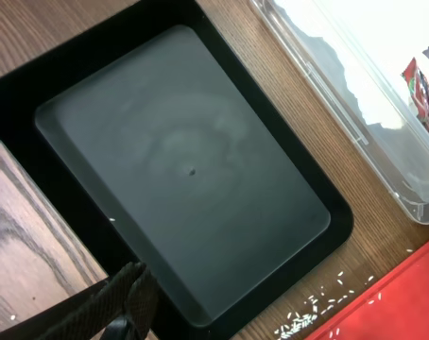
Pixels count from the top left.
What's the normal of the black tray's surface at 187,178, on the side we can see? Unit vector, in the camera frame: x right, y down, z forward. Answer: x=-0.09, y=-0.09, z=-0.99
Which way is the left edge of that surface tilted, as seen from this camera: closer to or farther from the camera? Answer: farther
